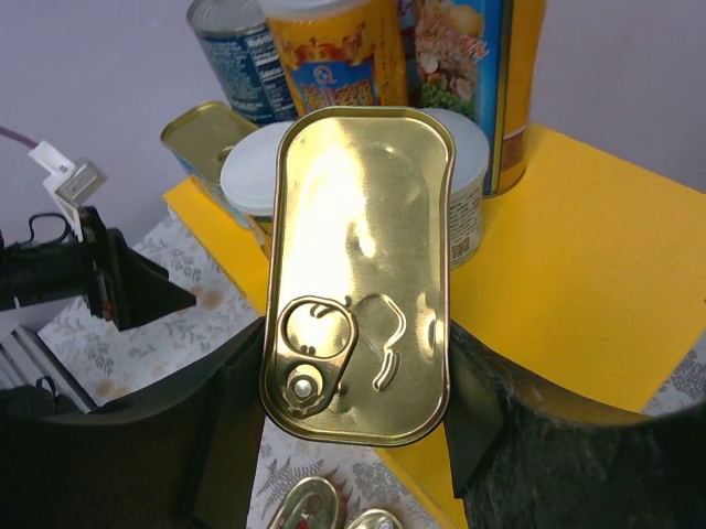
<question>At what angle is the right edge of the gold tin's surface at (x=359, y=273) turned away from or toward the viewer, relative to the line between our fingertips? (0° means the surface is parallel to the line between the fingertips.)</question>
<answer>toward by 4 degrees</answer>
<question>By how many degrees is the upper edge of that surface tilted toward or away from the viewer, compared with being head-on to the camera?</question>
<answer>away by 12 degrees</answer>
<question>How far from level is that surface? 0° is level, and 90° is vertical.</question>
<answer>23 degrees</answer>
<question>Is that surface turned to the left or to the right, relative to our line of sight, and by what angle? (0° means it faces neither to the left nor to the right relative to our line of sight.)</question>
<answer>left by 4 degrees</answer>
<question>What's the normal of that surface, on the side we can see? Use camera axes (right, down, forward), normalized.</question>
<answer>[-0.08, -0.23, -0.97]</answer>
